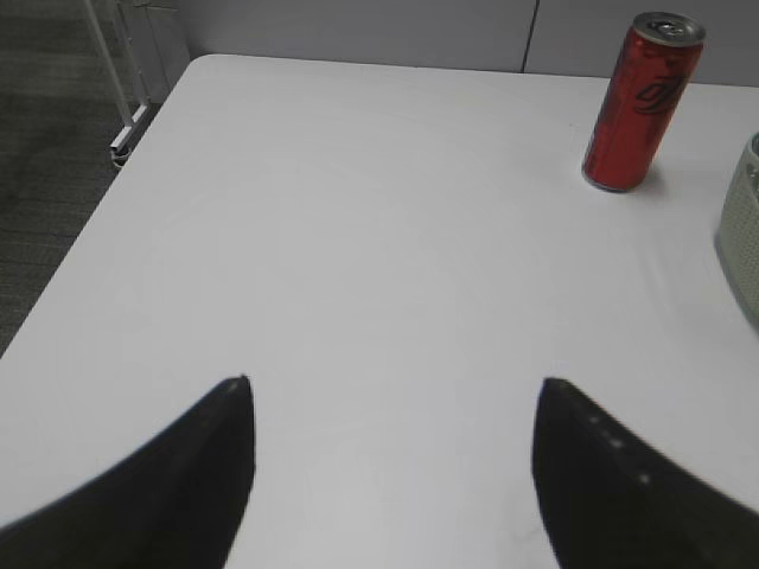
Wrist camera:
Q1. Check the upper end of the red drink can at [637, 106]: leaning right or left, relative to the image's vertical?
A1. Right.

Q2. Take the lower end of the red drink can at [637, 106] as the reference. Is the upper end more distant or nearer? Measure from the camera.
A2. Nearer.

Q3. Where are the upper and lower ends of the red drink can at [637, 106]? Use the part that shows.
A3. [671, 13] and [607, 190]

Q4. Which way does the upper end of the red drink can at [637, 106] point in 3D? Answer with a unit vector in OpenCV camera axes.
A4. (-0.03, -0.62, -0.79)

